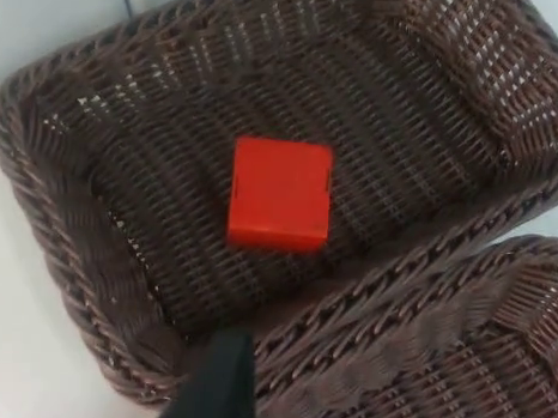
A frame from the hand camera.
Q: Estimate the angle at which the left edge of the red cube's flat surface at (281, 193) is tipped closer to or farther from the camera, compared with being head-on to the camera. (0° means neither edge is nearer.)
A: 5 degrees closer
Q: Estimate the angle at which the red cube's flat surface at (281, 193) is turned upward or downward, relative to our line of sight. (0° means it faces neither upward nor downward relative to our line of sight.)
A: 16 degrees up
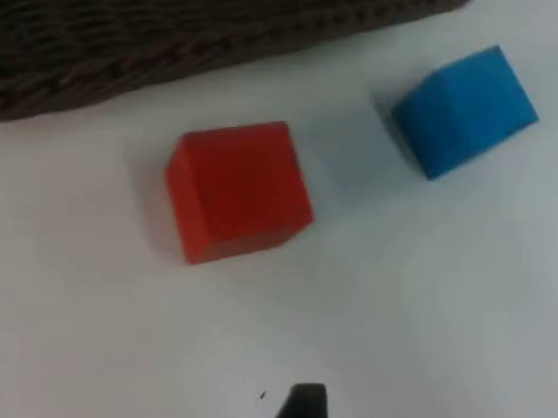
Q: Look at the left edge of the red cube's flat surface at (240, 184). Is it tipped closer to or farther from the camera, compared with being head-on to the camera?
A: Closer
